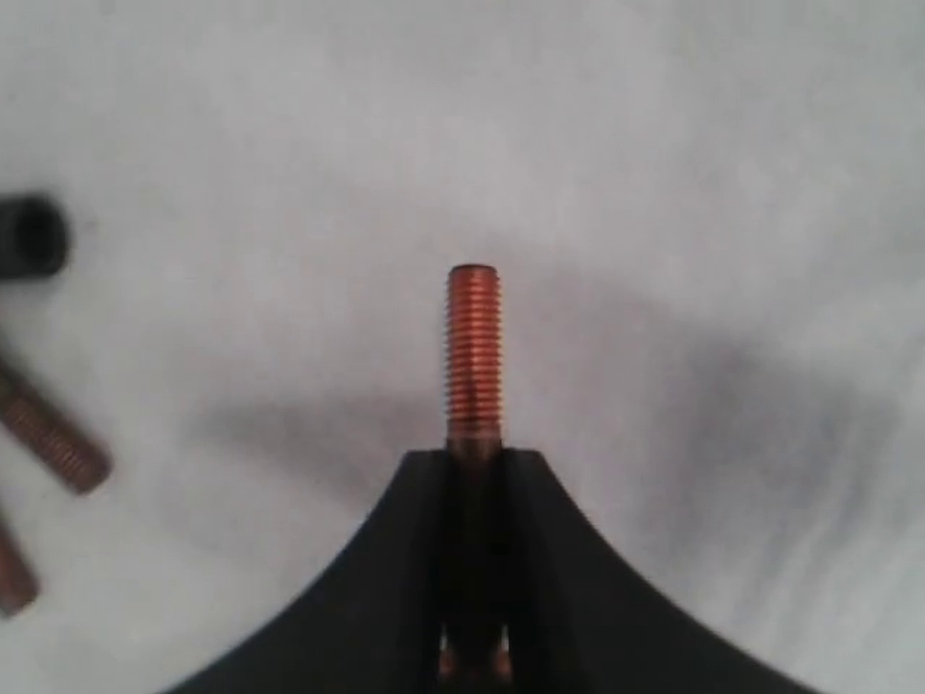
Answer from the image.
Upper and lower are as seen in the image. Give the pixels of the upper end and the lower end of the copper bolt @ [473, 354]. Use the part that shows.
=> [476, 265] and [471, 444]
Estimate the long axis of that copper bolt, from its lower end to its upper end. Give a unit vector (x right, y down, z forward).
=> (0.03, -0.99, 0.13)
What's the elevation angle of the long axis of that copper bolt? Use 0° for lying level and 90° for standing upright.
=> 17 deg
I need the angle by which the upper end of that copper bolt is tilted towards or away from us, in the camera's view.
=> 7 deg away
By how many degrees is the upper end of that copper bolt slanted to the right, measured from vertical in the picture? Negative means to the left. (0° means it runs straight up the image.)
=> 2
